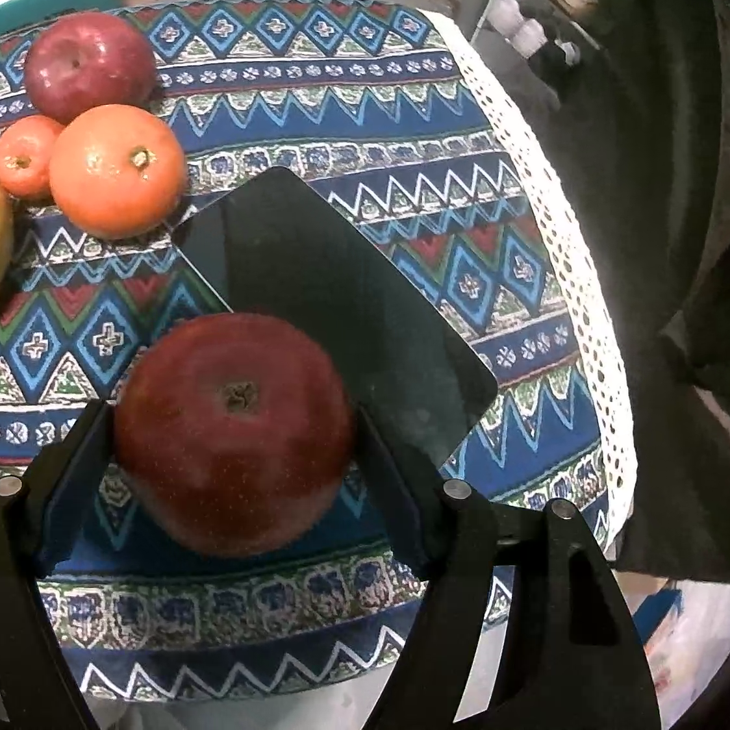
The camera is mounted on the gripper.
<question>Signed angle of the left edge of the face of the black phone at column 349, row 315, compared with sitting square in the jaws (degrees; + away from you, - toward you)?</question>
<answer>1</answer>
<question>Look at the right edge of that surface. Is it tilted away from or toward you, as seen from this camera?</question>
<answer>away</answer>
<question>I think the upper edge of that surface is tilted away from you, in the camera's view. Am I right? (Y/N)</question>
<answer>Y</answer>
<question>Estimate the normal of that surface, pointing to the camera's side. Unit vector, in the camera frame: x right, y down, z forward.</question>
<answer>[0.30, -0.24, -0.92]</answer>
